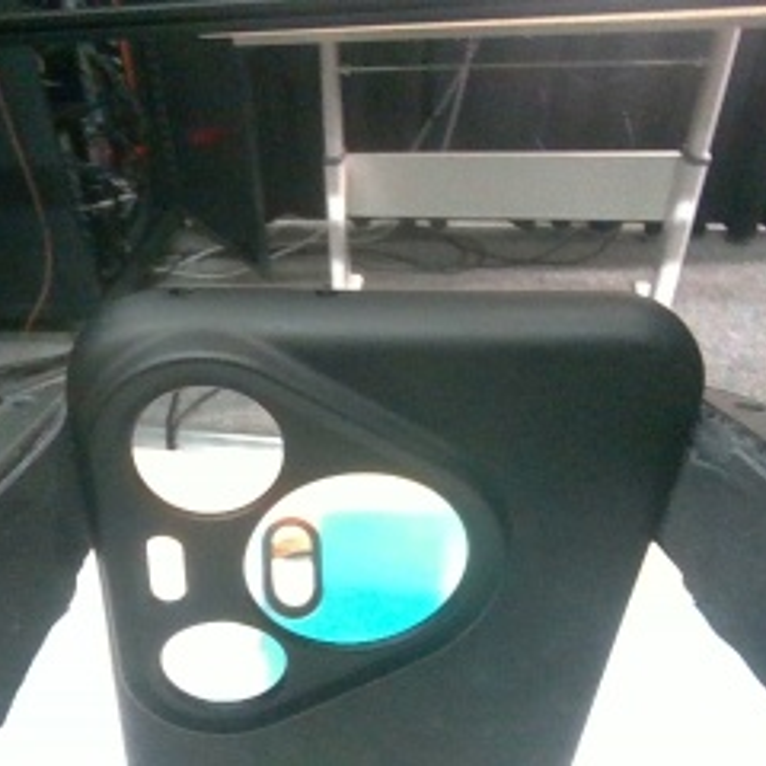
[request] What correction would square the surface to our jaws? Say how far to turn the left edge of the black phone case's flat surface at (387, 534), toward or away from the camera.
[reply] Turn it away from the camera by 2 deg
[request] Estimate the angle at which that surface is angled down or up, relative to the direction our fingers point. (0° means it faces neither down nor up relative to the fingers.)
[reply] Down by 2 deg
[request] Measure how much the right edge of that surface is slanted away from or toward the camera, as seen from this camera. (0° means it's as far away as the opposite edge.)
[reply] Away from the camera by 10 deg
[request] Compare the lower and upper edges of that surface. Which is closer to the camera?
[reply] The upper edge
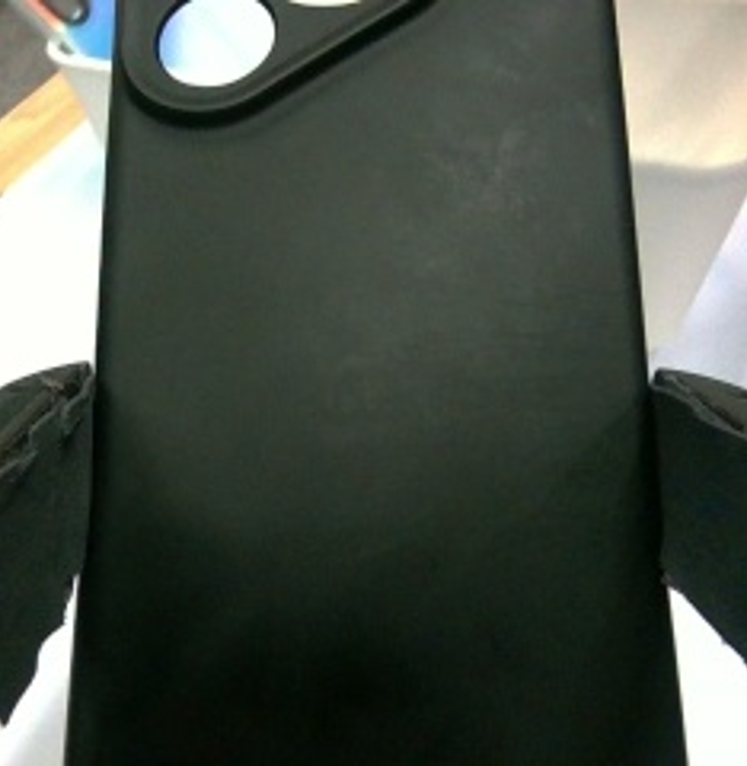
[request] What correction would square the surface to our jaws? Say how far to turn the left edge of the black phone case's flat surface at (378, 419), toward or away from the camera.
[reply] 0 deg
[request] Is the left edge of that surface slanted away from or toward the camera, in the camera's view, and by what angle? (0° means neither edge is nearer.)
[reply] Toward the camera by 6 deg
